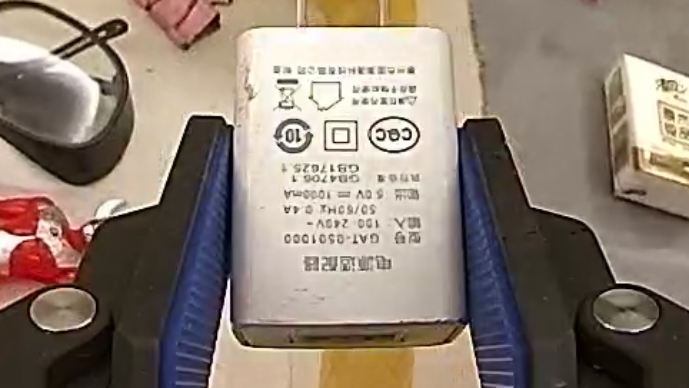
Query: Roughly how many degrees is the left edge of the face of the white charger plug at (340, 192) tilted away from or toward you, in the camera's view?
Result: 1° toward
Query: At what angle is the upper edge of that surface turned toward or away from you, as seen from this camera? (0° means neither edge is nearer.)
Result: 16° away
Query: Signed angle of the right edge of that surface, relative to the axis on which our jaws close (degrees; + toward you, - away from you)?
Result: 0
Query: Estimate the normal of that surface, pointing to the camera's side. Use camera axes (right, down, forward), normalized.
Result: x=0.02, y=-0.27, z=-0.96
